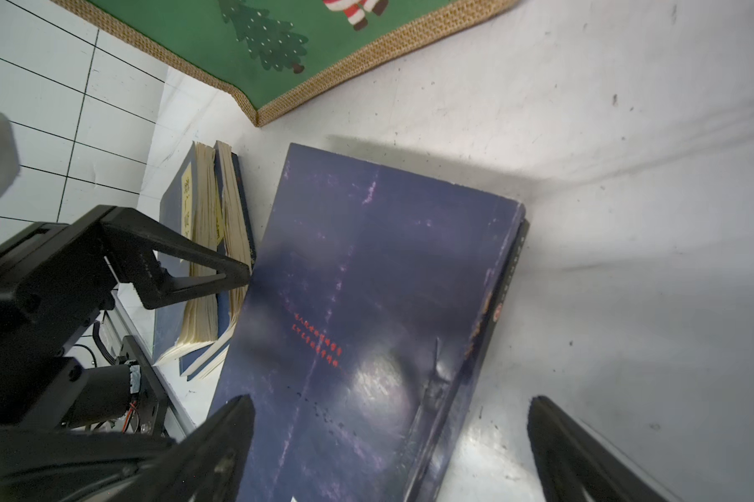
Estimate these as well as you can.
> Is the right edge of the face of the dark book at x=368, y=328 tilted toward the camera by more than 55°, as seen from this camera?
no
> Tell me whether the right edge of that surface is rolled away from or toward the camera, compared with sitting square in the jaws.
toward
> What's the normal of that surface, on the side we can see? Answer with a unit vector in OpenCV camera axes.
x=-0.57, y=-0.12, z=-0.81
